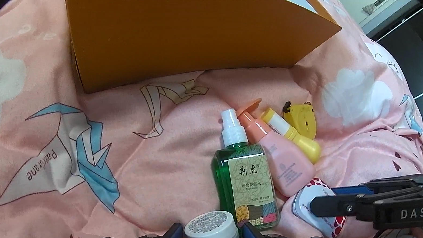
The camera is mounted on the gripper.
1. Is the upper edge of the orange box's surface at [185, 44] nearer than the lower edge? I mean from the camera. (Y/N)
Y
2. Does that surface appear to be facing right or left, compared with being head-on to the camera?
Right
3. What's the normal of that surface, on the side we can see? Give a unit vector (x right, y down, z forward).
(0.37, 0.88, -0.30)
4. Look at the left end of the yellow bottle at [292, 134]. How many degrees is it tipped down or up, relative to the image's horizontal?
Up by 37 degrees
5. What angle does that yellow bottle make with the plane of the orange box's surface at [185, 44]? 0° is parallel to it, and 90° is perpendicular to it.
56 degrees
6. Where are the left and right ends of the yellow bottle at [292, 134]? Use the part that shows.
[262, 113] and [320, 156]
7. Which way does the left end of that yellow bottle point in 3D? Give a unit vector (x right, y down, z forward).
(-0.83, -0.53, 0.17)
